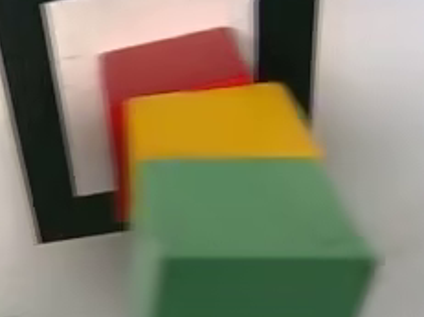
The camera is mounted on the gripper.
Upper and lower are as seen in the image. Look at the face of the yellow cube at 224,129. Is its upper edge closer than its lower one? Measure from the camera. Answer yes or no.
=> no
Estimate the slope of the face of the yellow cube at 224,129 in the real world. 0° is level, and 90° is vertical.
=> 89 degrees
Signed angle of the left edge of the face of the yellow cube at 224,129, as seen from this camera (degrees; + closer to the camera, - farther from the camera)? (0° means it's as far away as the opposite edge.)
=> 2
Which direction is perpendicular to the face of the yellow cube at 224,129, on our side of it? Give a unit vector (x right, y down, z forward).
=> (0.01, -0.89, -0.45)
